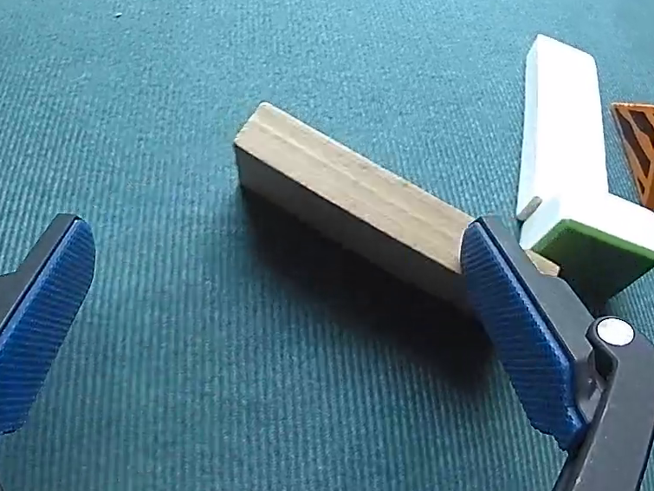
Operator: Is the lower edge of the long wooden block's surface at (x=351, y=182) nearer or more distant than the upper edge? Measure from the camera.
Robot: nearer
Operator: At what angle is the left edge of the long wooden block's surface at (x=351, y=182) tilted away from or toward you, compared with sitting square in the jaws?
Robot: 1 degree toward
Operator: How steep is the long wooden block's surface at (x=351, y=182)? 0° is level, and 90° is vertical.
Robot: 11 degrees
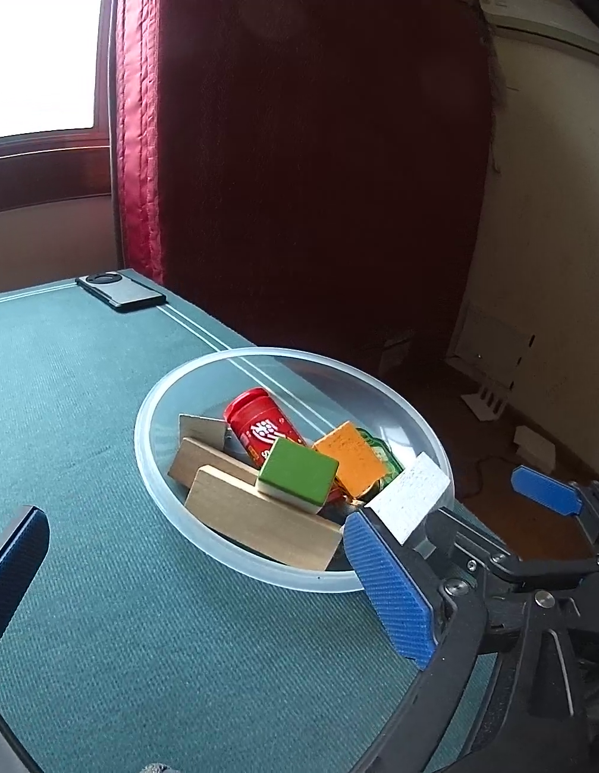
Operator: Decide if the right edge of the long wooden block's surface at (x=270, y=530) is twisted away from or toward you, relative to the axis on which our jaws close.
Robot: toward
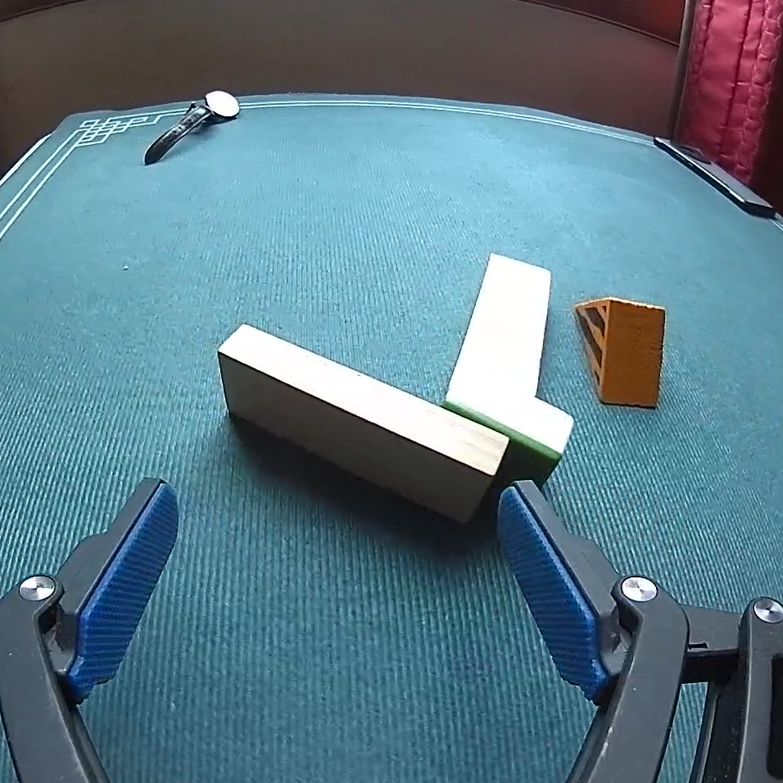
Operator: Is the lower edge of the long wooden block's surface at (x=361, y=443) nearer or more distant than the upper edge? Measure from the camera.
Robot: more distant
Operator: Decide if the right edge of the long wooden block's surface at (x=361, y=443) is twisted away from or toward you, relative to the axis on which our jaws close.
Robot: toward
